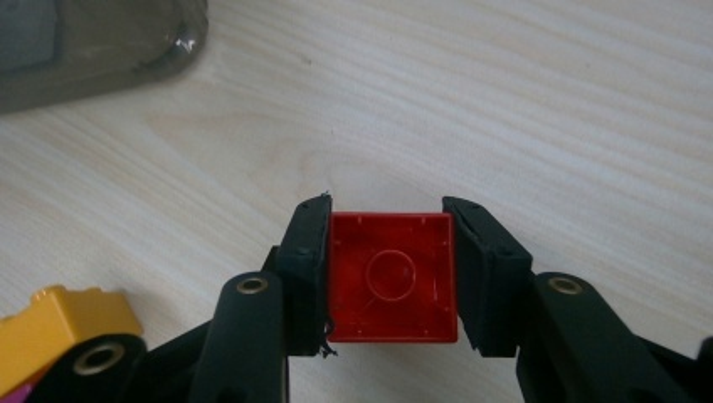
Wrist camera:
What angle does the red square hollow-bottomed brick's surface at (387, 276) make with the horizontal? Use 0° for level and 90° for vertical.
3°
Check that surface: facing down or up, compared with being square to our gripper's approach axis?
up
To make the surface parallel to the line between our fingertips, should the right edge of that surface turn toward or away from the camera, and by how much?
turn it 3° away from the camera
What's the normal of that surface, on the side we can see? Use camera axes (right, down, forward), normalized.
[-0.04, -0.24, -0.97]
